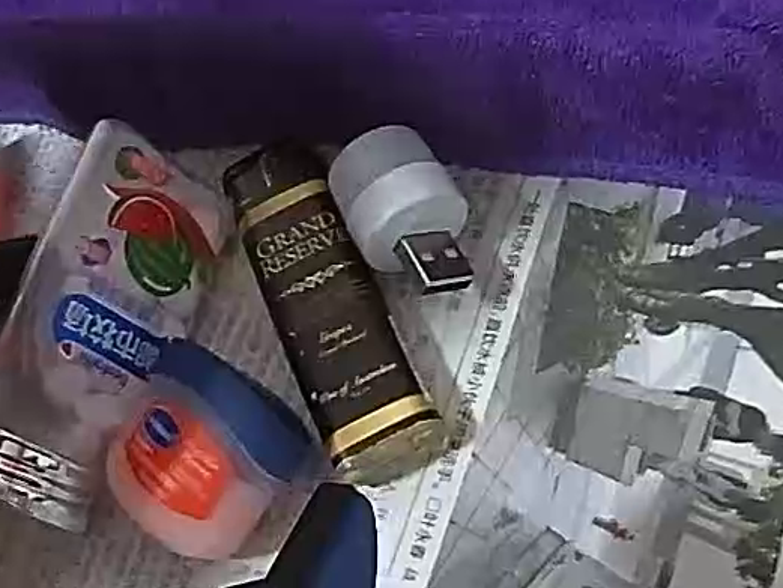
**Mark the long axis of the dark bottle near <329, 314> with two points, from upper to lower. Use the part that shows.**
<264, 147> and <400, 478>

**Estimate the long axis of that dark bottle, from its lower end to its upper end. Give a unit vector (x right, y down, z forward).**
[-0.36, -0.79, 0.50]

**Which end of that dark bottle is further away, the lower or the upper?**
The upper end

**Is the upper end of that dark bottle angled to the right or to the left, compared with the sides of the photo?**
To the left

